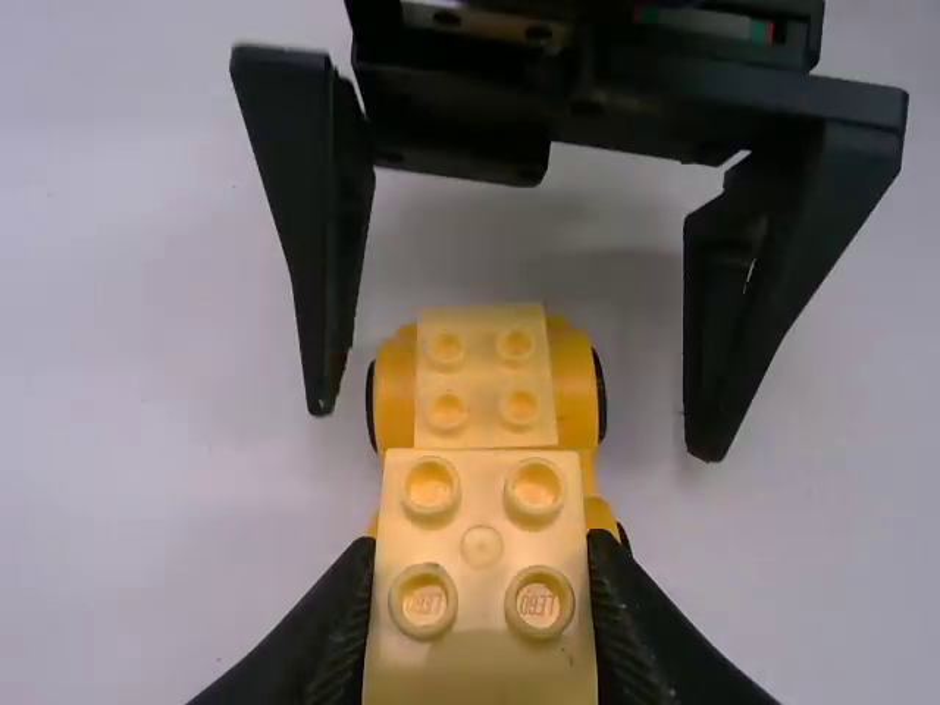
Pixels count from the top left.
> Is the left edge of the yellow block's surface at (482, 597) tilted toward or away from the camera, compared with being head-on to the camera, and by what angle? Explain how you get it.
Normal (right, down, forward): [-0.04, -0.53, -0.85]
Result: 1° away
